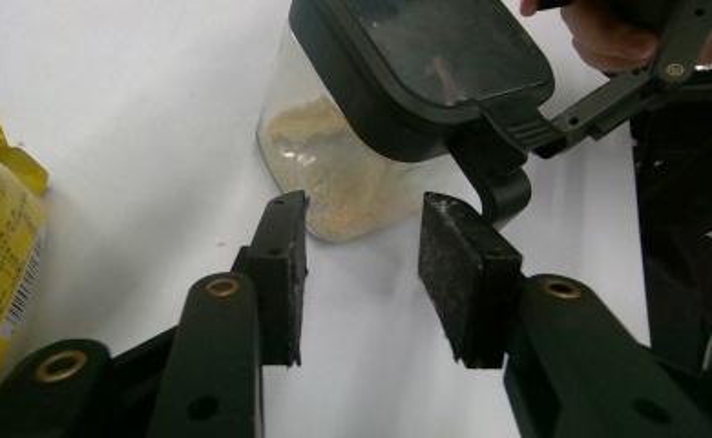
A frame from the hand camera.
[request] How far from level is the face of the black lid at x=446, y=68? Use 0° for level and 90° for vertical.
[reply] 3°.
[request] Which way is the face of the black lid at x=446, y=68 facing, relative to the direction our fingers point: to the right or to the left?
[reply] Right.
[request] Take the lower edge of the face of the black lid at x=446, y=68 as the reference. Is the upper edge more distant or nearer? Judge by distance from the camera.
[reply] More distant.
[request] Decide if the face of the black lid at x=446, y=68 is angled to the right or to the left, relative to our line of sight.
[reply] Right.
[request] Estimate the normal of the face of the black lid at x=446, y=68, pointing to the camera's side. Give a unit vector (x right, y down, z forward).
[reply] [0.35, -0.41, -0.84]
